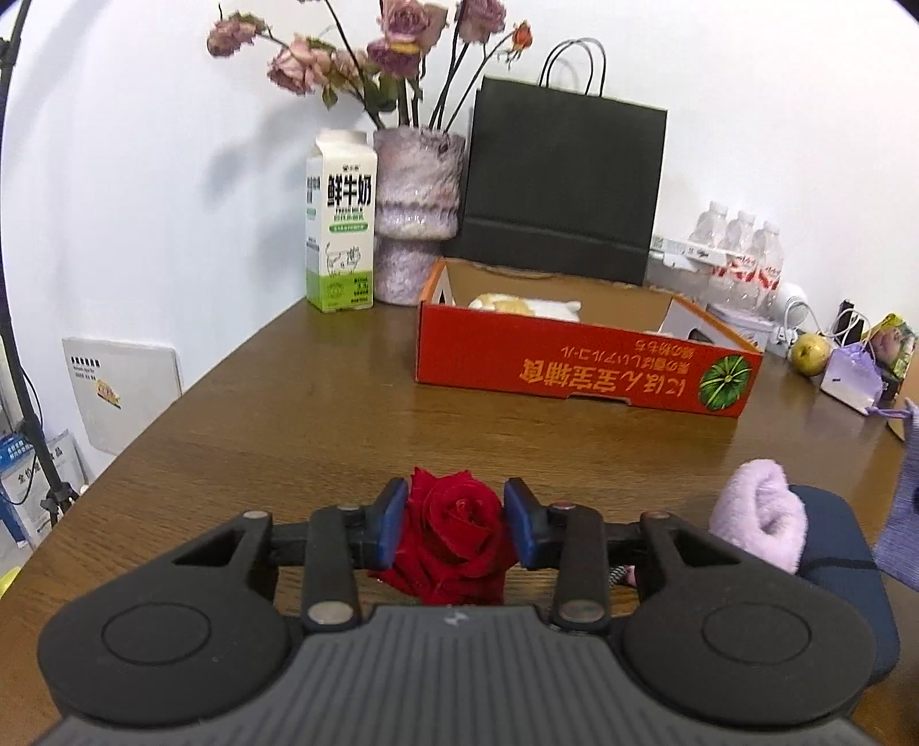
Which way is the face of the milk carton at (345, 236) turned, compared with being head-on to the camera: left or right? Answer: Right
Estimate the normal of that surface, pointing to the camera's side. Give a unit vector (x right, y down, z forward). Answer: (0.58, 0.38, -0.72)
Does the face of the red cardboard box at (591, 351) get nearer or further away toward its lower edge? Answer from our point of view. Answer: Further away
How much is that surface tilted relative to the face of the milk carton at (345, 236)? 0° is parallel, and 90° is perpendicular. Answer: 38 degrees
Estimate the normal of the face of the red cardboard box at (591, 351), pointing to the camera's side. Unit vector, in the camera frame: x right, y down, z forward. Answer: (-0.04, 0.46, -0.89)
